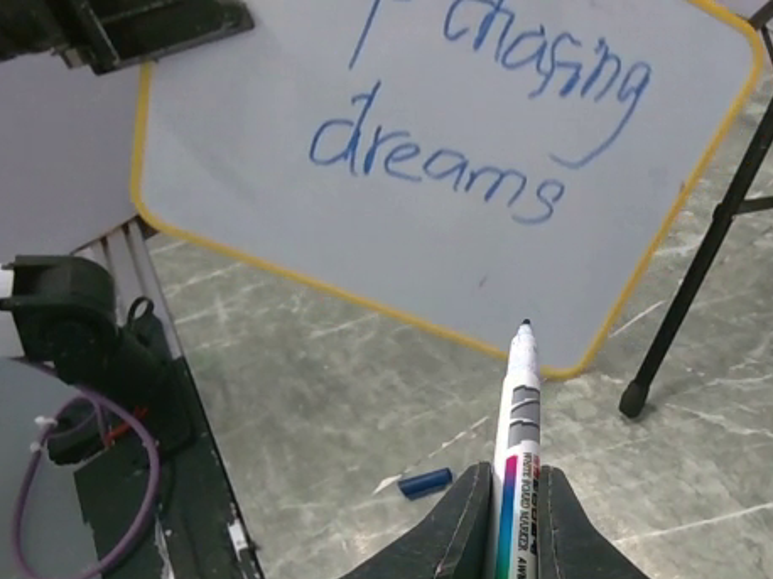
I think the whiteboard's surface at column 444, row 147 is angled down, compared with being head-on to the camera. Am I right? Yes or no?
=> yes
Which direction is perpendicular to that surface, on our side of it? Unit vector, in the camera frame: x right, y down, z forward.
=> [-0.16, 0.37, -0.91]
